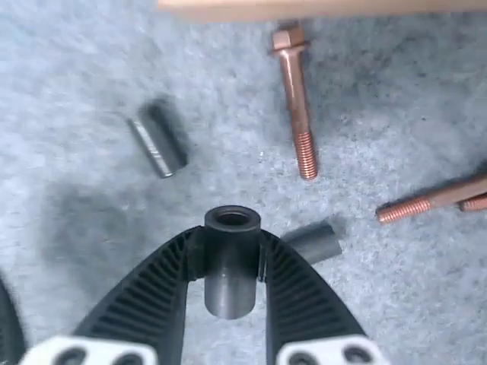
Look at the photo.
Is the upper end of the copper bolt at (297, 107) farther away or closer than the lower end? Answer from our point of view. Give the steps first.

Ends: upper (285, 29); lower (309, 179)
Axis, lower to upper (right, down, forward): [-0.23, -0.86, -0.45]
Result: Closer.

